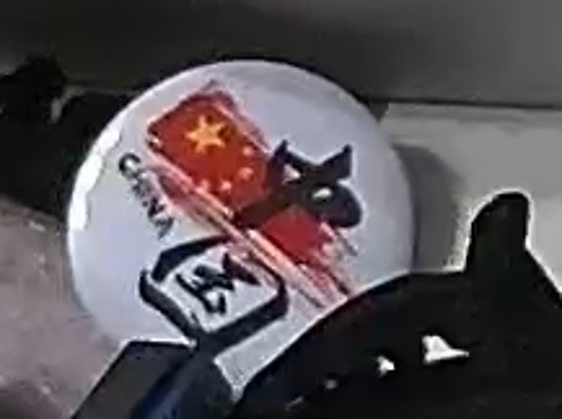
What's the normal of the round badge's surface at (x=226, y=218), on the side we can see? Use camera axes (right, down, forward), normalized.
(-0.18, -0.37, -0.91)

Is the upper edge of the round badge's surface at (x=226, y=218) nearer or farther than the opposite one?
farther

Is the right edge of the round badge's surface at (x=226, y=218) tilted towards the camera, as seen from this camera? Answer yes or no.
yes

